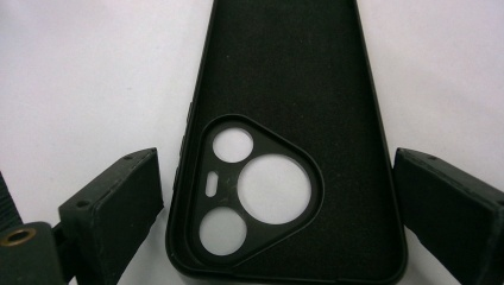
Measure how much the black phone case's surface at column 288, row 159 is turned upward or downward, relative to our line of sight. upward by 22 degrees
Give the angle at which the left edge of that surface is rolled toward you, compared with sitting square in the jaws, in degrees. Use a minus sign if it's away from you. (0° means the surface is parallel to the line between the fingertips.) -3
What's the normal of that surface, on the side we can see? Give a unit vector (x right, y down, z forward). x=-0.04, y=-0.44, z=-0.90
